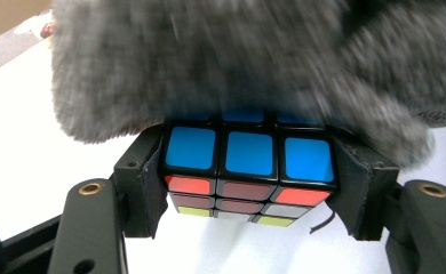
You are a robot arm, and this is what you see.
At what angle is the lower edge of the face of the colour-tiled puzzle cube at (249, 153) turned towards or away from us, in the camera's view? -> towards by 21 degrees
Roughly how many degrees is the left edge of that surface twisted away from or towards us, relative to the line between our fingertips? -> away by 3 degrees
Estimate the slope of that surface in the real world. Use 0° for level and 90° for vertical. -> 14 degrees
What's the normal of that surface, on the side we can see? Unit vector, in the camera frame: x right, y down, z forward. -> x=-0.02, y=-0.42, z=-0.91
